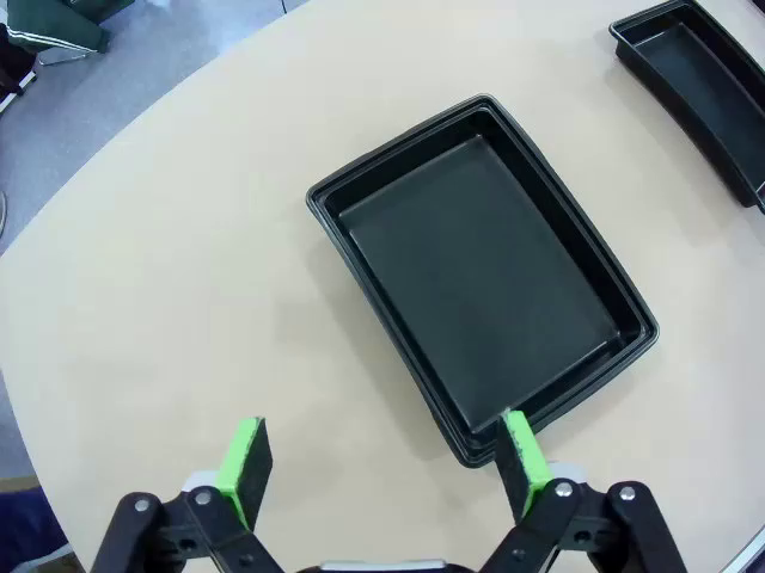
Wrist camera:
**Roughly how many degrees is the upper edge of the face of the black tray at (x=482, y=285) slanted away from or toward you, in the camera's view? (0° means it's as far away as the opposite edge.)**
11 degrees away

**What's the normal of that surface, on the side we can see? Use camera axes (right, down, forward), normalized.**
(-0.12, -0.18, -0.98)

